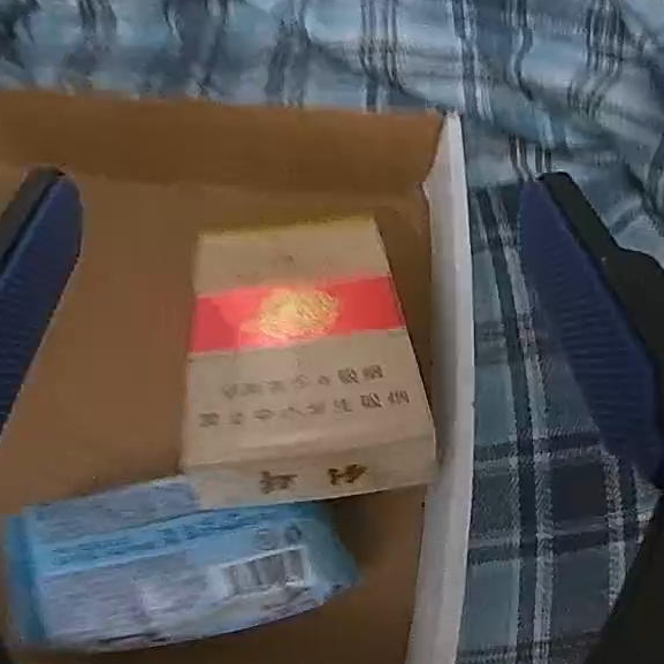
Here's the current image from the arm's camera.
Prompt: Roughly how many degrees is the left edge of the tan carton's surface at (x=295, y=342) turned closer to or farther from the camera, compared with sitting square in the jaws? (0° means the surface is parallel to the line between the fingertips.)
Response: 6 degrees farther.

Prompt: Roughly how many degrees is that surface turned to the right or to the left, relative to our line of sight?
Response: 7 degrees left.

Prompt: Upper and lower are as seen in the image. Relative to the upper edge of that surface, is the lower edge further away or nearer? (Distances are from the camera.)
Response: Nearer.

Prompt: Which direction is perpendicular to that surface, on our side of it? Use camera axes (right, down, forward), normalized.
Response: x=-0.07, y=-0.68, z=-0.73

